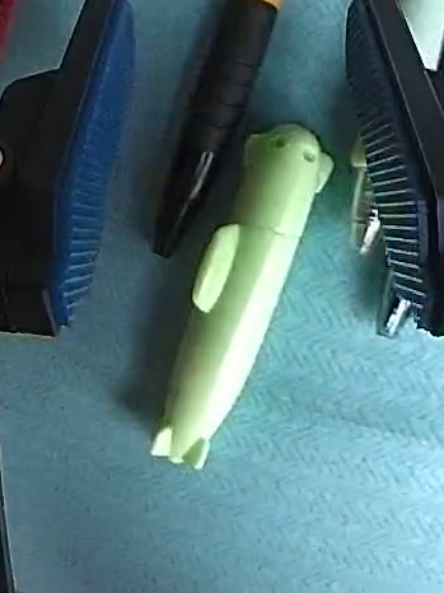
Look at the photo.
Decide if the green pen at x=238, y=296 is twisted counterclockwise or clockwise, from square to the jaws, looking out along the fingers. CW
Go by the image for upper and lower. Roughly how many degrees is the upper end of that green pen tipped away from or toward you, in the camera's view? 8° toward
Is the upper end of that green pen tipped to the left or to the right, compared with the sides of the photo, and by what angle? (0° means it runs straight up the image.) 21° right
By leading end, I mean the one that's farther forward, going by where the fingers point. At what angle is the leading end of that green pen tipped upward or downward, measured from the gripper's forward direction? 48° up
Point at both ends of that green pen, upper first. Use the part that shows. x=298, y=125 and x=172, y=461
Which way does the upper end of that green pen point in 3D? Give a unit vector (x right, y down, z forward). (0.33, -0.93, -0.14)
